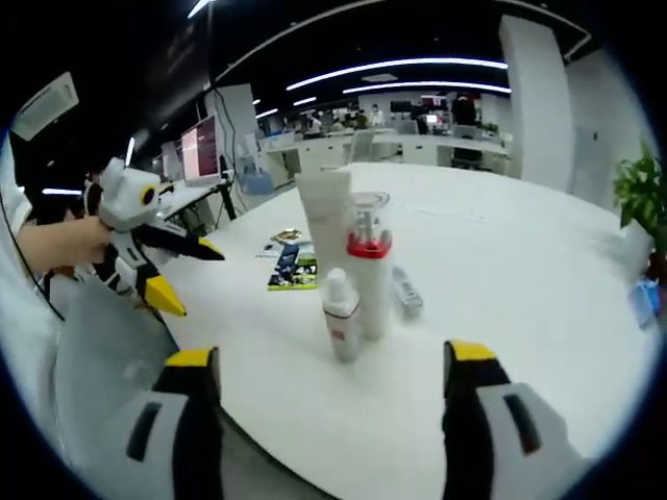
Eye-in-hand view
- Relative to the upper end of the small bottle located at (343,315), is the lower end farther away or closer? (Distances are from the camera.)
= farther away
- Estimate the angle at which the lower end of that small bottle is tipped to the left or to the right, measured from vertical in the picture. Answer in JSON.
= {"direction": "right", "degrees": 8}
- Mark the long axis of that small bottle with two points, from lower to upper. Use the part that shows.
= (349,362) and (336,268)
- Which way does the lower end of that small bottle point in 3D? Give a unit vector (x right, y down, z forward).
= x=0.13, y=0.90, z=0.42
